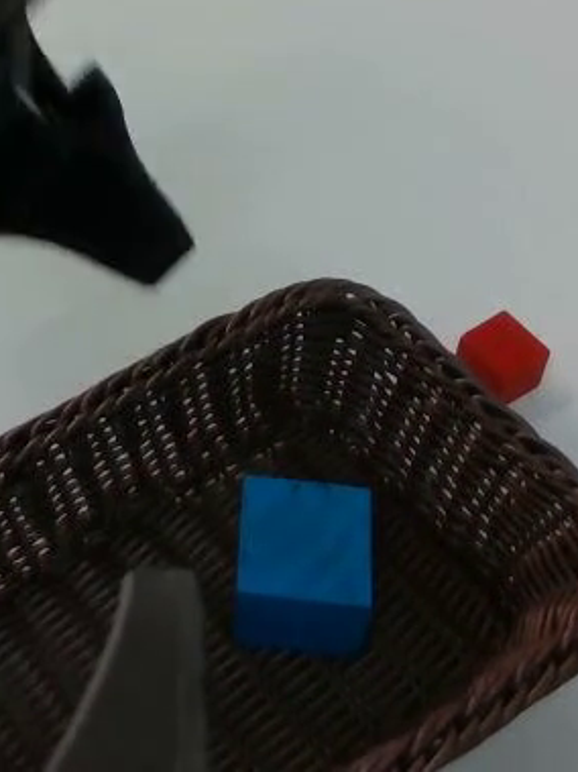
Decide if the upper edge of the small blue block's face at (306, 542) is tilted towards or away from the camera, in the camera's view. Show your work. Normal (right, down, forward): [0.08, -0.57, -0.82]
Result: away
